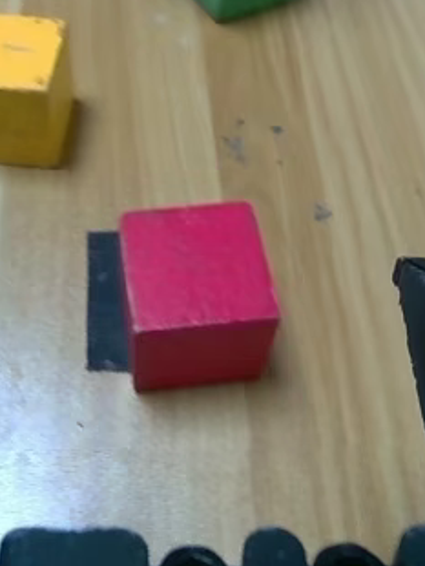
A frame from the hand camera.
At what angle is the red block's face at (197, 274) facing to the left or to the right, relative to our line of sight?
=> right by 7°
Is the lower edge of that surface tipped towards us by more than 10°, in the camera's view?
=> yes
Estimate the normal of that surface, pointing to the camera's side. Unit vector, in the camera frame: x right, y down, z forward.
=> (0.12, -0.47, -0.87)
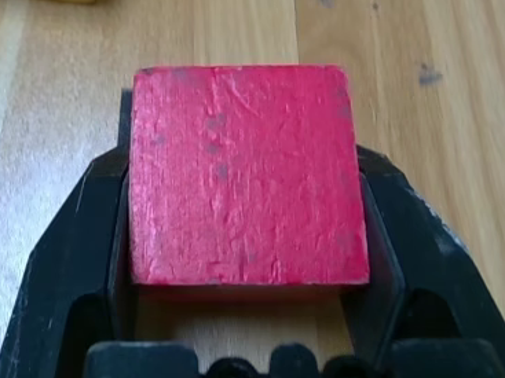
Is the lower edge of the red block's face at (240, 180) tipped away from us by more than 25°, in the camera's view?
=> no
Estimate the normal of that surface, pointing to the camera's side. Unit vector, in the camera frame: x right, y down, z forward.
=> (0.07, -0.24, -0.97)
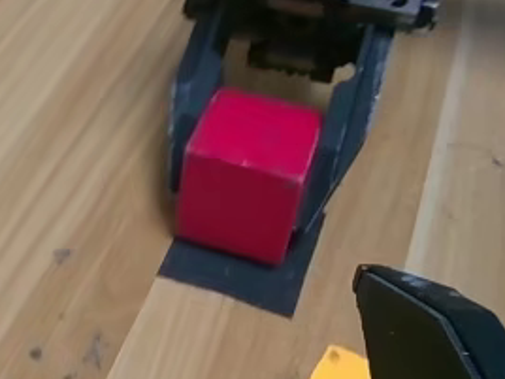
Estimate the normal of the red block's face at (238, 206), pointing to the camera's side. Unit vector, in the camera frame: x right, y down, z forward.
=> (-0.24, 0.60, -0.76)
